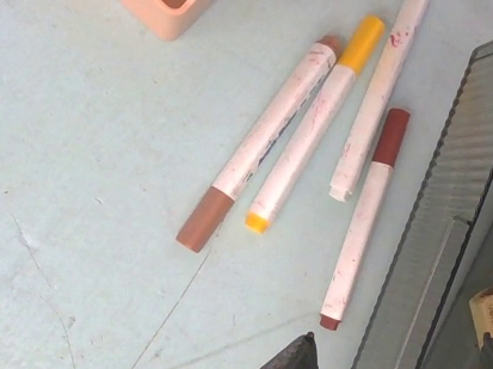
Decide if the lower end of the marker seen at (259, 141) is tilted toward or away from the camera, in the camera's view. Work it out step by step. Ends: lower (184, 245); upper (336, 35)
Axis, upper to lower (right, down, forward): x=-0.58, y=0.81, z=-0.08
Result: Toward the camera.
